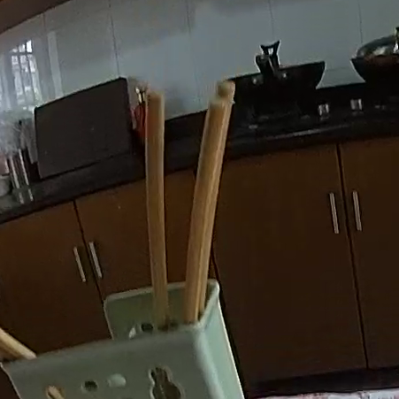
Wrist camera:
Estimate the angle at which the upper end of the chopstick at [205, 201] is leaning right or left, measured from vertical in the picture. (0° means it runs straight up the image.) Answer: 8 deg right
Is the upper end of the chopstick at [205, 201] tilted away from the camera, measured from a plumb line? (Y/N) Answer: N
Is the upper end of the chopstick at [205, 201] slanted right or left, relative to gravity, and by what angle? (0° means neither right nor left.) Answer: 17 deg right
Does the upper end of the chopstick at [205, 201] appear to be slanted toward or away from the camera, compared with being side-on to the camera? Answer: toward the camera
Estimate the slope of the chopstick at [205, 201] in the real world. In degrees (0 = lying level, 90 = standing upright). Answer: 62 deg
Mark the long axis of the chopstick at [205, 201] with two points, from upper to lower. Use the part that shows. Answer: [225, 80] and [193, 324]
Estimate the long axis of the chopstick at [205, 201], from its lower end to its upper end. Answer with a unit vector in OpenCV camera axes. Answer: [0.08, -0.85, -0.52]
